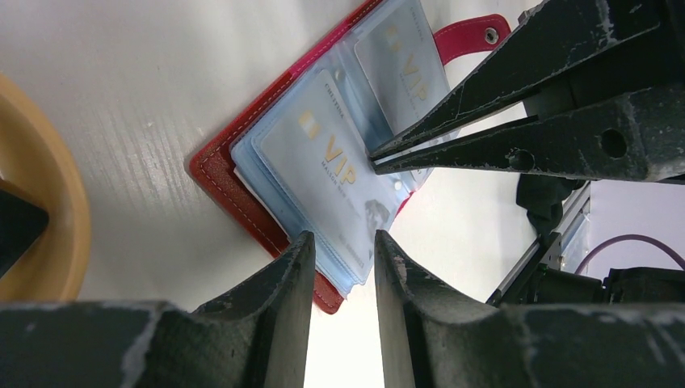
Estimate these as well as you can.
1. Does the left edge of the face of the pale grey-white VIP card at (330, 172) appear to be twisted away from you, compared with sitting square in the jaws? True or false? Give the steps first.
Normal (right, down, forward): x=0.73, y=0.04, z=-0.68
Line between the fingertips: x=1.00, y=-0.01, z=-0.01
Result: False
